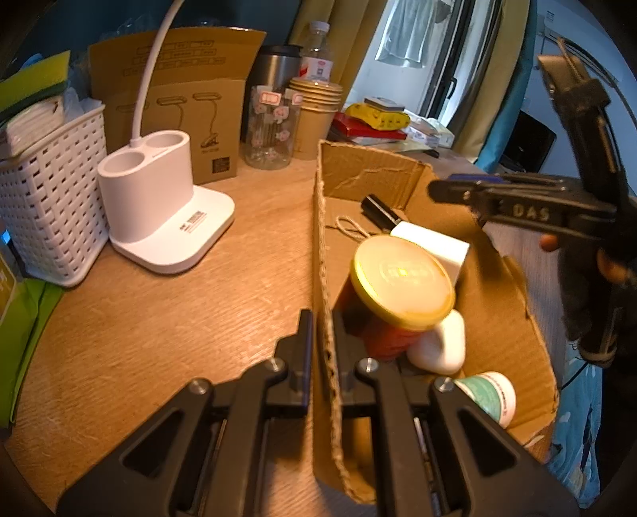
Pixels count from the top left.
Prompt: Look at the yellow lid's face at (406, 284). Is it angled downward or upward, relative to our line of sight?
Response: up

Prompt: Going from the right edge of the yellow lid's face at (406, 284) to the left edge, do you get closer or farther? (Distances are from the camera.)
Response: closer

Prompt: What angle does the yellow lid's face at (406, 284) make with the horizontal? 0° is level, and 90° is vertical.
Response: 1 deg

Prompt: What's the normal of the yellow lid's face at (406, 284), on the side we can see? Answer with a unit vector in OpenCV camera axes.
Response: x=0.20, y=-0.68, z=-0.70

